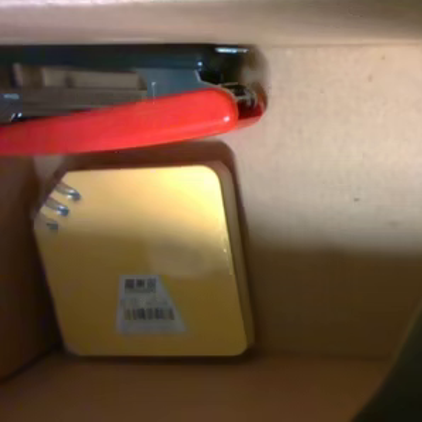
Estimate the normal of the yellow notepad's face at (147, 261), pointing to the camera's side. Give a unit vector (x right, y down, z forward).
(-0.49, 0.29, -0.82)
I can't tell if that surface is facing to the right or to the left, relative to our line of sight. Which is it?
left
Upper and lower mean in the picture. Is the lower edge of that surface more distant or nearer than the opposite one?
more distant
